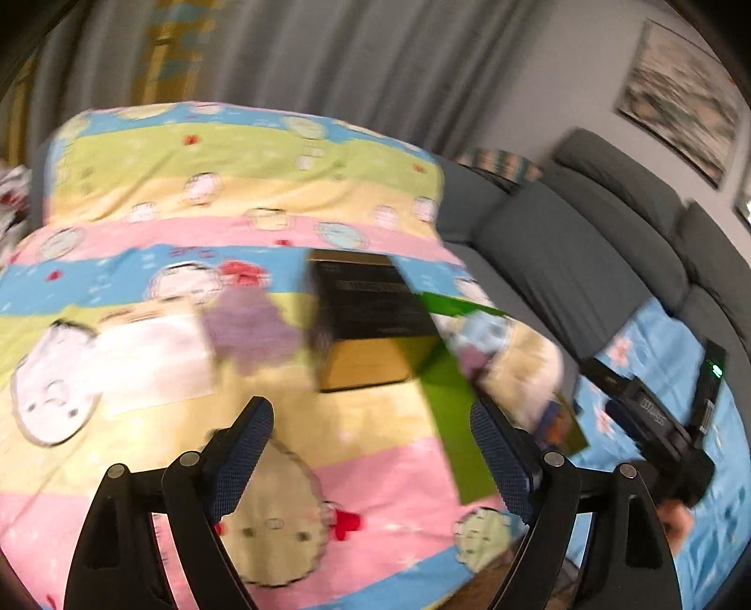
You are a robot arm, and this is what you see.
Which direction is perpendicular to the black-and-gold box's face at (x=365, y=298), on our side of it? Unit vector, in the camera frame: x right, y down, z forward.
[0.33, -0.72, -0.61]

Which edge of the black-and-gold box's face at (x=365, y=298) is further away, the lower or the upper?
upper

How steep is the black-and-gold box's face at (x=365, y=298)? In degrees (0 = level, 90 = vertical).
1°

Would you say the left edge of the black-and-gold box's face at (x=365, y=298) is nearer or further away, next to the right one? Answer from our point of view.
nearer

